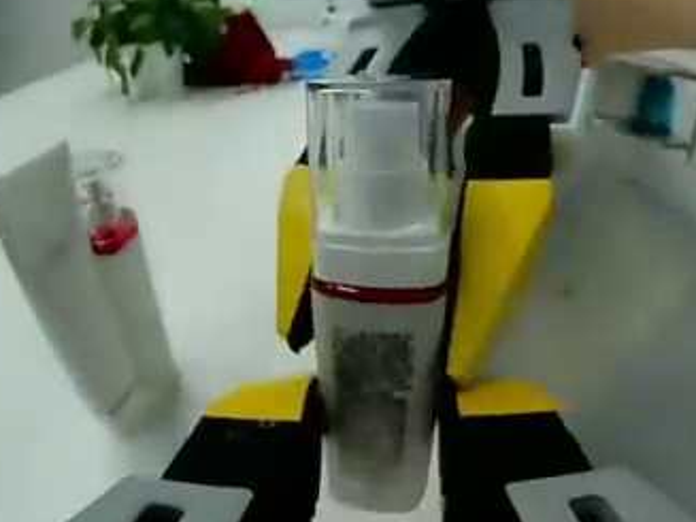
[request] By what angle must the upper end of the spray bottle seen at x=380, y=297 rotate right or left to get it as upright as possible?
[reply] Turn it right by 7 degrees.
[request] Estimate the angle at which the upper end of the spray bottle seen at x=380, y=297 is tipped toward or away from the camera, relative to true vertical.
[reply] Away by 17 degrees.
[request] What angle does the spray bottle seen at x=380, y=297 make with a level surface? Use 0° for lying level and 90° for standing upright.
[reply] 72 degrees.
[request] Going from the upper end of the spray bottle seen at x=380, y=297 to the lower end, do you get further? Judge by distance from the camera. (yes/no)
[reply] Yes.
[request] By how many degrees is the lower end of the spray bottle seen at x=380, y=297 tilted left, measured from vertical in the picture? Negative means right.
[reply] -1
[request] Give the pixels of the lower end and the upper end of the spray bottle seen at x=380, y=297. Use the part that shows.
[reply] x=384, y=511 and x=373, y=79
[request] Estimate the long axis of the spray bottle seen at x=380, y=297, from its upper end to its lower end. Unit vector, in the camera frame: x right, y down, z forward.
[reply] x=0.04, y=0.96, z=0.29
